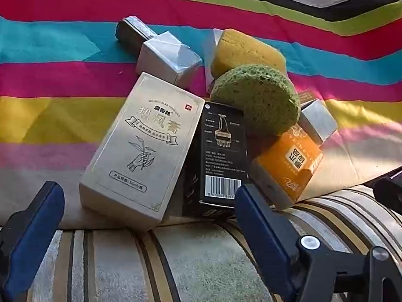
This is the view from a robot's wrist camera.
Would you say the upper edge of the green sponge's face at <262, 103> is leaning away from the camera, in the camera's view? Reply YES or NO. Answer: NO
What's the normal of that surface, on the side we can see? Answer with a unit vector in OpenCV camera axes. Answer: x=-0.23, y=0.79, z=-0.57
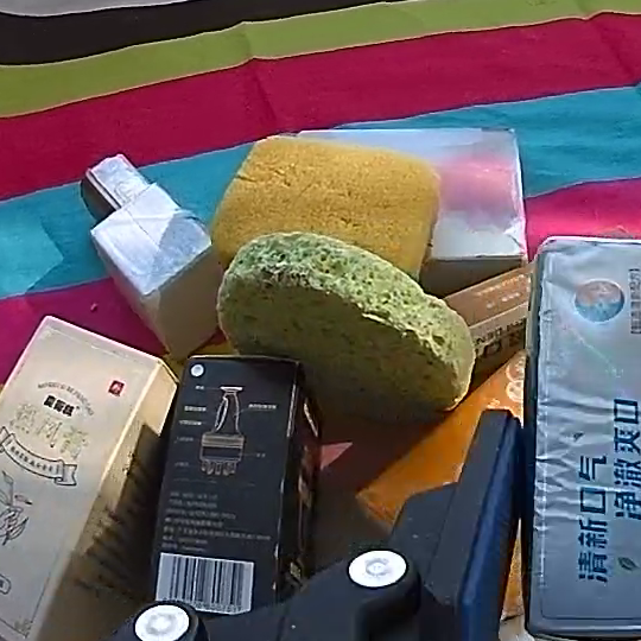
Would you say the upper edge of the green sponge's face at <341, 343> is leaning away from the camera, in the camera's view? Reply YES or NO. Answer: NO
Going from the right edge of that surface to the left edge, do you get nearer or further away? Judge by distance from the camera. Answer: further away
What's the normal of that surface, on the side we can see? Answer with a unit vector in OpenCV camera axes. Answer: x=-0.39, y=0.77, z=-0.51
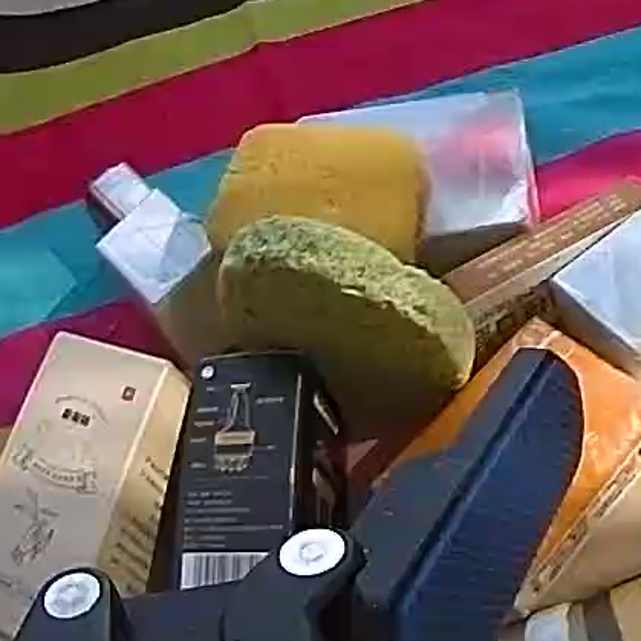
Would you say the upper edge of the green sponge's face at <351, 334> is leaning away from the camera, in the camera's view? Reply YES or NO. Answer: NO
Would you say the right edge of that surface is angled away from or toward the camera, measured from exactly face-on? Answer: toward
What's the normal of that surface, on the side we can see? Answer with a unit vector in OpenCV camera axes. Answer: x=-0.37, y=0.78, z=-0.51
